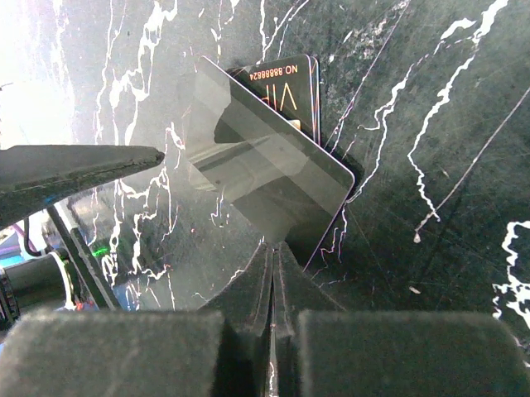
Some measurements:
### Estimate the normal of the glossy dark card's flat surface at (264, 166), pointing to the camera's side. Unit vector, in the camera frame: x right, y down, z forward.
x=-0.72, y=0.23, z=-0.65

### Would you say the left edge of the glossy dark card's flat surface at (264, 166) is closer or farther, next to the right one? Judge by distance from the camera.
Farther.

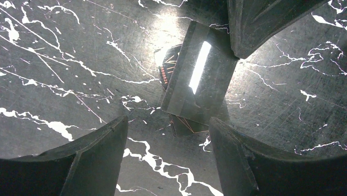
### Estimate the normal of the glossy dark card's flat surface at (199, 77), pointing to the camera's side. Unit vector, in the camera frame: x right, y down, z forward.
x=0.00, y=0.13, z=-0.99

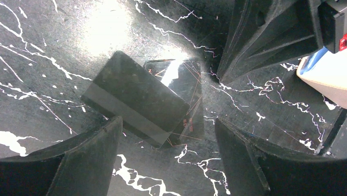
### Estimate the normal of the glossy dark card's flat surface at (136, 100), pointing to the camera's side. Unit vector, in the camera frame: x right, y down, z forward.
x=0.32, y=0.17, z=-0.93

